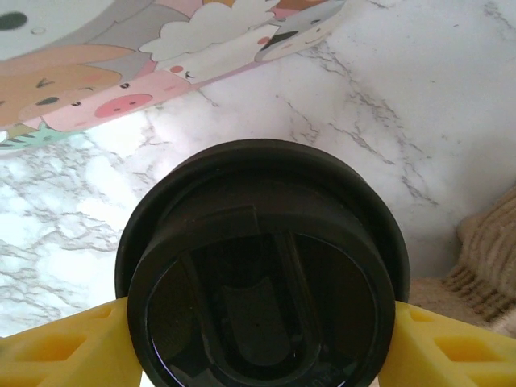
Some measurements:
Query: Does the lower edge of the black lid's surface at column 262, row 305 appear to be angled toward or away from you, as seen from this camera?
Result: away from me
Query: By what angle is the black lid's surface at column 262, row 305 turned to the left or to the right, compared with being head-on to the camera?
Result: 0 degrees
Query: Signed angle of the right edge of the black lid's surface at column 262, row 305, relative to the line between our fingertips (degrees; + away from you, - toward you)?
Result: 0
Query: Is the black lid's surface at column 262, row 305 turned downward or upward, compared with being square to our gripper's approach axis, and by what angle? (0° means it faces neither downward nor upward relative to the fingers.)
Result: 10 degrees upward
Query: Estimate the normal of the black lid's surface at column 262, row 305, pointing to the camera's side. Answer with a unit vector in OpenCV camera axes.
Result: (-0.01, 0.27, -0.96)
